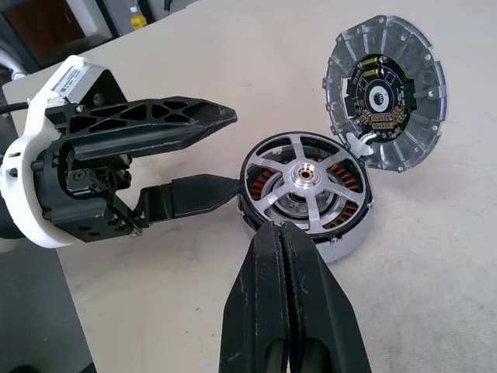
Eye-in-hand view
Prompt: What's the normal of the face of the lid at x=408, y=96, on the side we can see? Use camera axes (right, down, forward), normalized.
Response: [-0.89, 0.38, -0.27]

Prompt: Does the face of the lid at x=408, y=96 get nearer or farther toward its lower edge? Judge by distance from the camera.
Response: Farther.

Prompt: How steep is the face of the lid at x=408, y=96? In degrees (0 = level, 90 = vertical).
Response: 83°.

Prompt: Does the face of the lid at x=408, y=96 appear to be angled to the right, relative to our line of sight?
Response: No.

